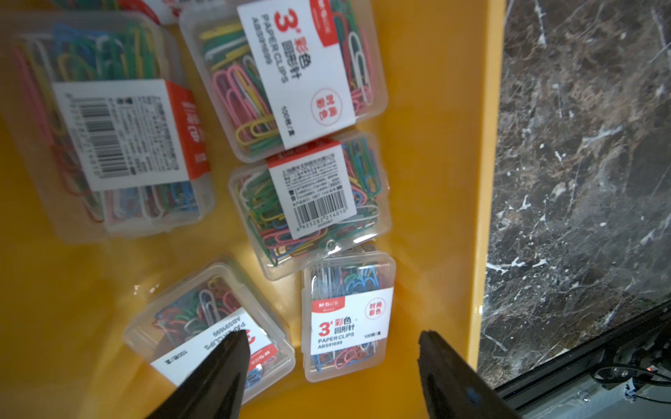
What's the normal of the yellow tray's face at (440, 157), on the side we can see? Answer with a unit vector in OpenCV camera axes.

x=-0.89, y=0.26, z=-0.38

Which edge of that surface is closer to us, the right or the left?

right

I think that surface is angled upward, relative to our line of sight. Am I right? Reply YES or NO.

NO

